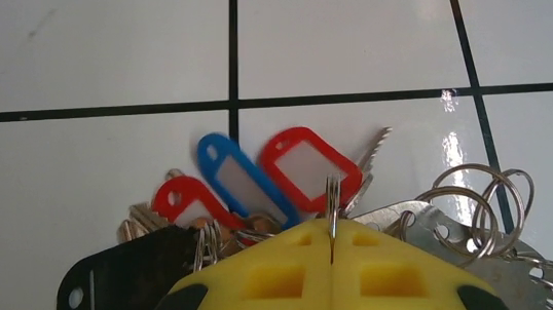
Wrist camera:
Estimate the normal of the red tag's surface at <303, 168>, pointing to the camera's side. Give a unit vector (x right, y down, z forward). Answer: x=-0.02, y=-0.23, z=-0.97
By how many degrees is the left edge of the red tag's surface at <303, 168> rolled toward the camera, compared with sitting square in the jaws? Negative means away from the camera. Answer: 6
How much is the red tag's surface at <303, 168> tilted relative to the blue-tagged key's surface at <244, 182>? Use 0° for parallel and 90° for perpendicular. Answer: 1°.
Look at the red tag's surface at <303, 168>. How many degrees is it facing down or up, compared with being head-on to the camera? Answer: 11° up.
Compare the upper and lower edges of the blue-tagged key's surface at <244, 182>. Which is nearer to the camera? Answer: The lower edge.
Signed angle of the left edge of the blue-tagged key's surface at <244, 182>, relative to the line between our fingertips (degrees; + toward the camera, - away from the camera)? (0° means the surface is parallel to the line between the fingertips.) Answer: 5
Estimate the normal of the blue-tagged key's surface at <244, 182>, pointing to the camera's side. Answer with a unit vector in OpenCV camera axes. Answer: x=-0.03, y=-0.21, z=-0.98
